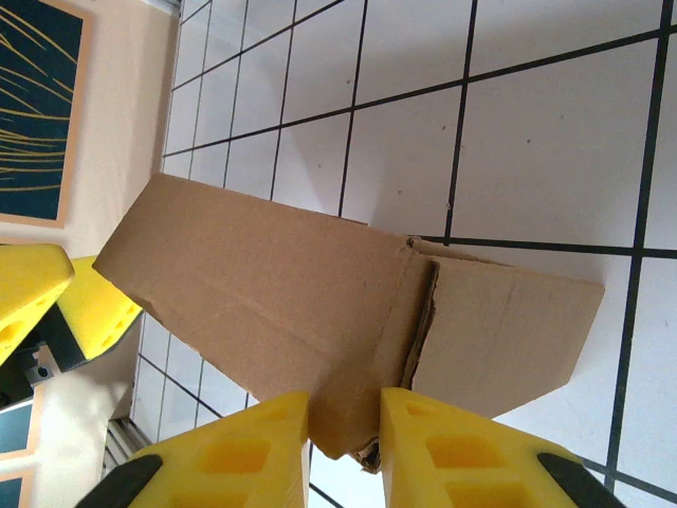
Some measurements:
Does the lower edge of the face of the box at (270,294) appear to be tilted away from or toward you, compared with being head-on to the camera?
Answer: Toward me.
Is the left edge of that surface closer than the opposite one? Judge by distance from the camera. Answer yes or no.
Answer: No.
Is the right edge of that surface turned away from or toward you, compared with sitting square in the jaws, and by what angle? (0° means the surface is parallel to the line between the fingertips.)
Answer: 37° toward me.
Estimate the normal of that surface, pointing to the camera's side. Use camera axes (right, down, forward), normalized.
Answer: [-0.61, -0.29, -0.74]
